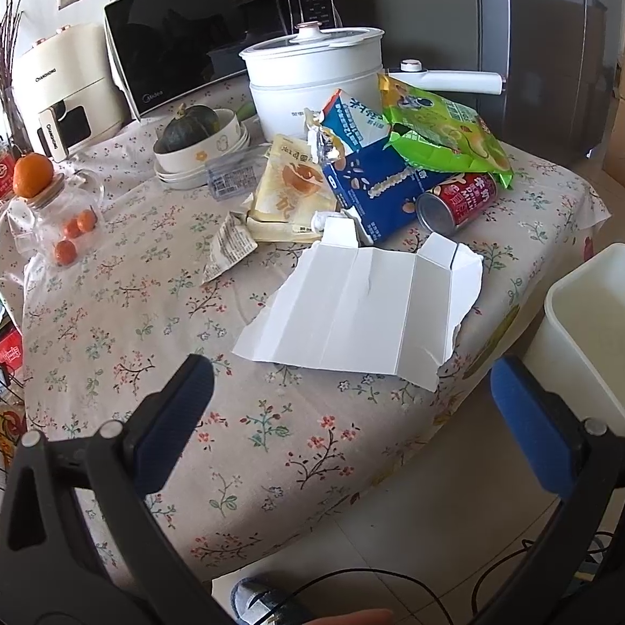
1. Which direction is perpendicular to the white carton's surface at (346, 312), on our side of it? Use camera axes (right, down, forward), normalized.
(-0.22, -0.54, -0.81)
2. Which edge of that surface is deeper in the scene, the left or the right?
left
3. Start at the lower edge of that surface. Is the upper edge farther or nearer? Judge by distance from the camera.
farther
